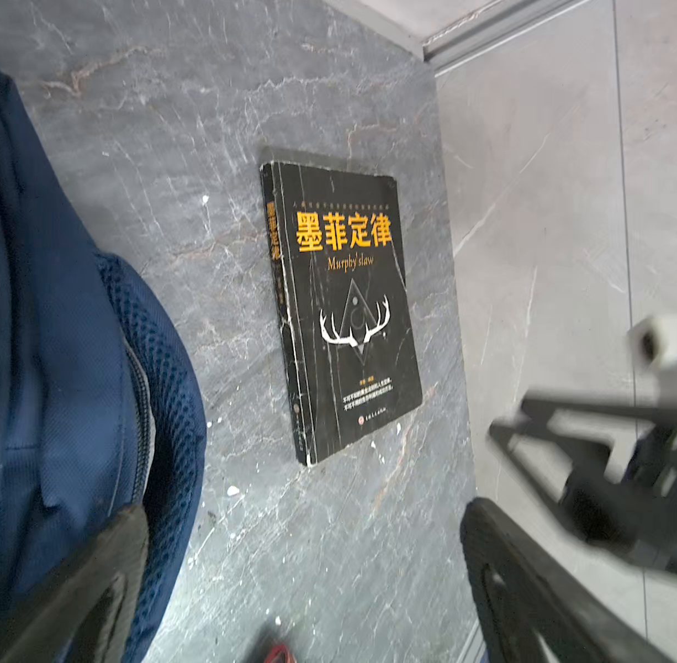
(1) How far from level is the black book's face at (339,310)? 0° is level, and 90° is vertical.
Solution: 2 degrees
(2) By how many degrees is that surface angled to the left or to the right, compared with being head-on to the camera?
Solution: to the right by 48 degrees
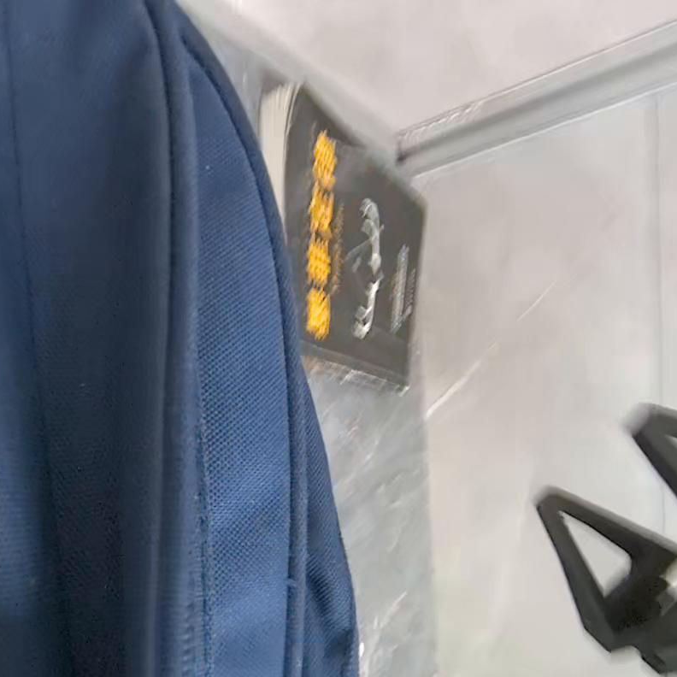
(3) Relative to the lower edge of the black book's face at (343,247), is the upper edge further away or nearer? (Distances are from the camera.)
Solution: further away
